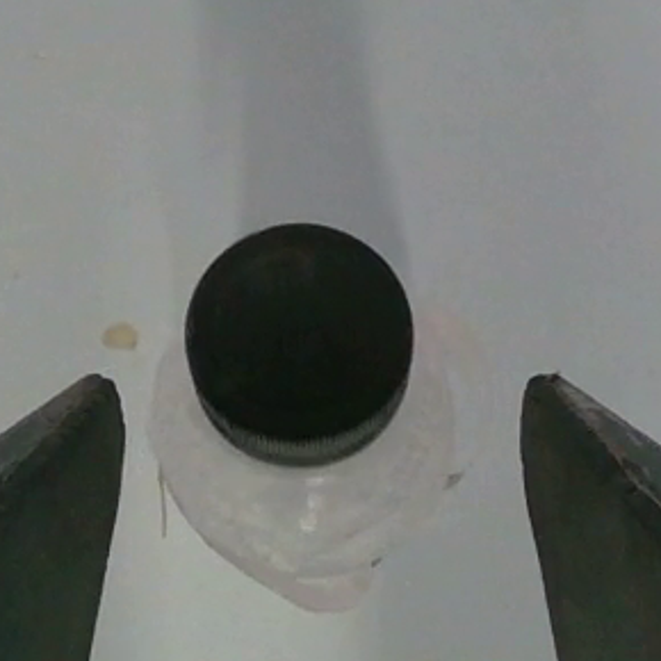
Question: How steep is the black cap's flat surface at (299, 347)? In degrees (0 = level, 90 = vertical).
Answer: 17 deg

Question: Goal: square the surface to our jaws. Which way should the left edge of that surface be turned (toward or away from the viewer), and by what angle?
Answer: Turn it 6 deg away from the viewer

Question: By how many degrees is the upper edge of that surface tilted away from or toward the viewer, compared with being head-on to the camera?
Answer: 1 deg toward

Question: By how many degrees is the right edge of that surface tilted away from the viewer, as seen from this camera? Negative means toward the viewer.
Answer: 4

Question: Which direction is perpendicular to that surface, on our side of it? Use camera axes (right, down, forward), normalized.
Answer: x=0.11, y=0.00, z=-0.99

